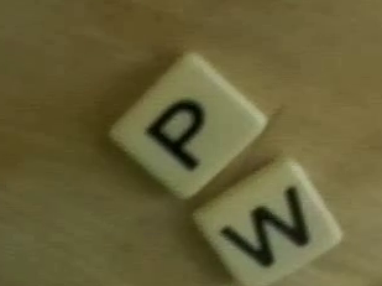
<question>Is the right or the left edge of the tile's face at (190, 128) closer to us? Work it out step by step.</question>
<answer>Normal (right, down, forward): x=0.30, y=0.26, z=-0.92
Result: left</answer>
